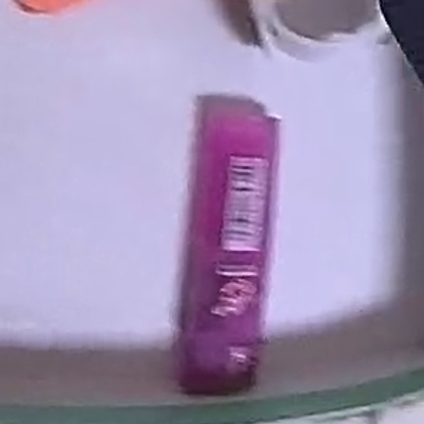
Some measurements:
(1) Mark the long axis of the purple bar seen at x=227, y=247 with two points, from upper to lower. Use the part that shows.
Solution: x=236, y=95 and x=213, y=396
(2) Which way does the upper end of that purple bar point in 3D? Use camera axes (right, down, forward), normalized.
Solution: [0.03, -1.00, -0.05]
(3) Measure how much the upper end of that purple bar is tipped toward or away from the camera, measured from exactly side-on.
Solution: 6° toward the camera
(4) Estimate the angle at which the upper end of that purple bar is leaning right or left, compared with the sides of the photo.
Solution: 4° right
